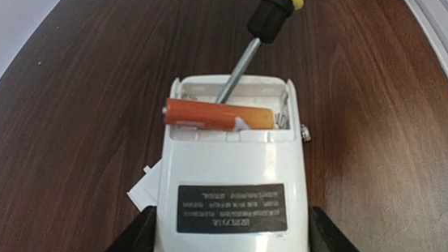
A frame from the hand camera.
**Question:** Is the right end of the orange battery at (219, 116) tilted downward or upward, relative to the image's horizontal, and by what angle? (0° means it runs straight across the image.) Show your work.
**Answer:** Ends: right (274, 121); left (163, 111)
Result: 5 degrees downward.

